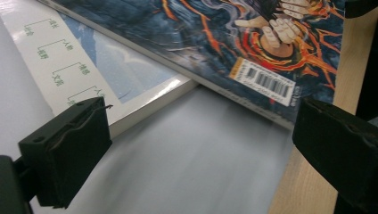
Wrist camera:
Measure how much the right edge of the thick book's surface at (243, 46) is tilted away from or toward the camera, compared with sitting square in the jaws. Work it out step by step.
Normal (right, down, forward): x=0.12, y=-0.43, z=-0.89
Line between the fingertips: x=1.00, y=0.01, z=0.00
Result: away from the camera by 7 degrees
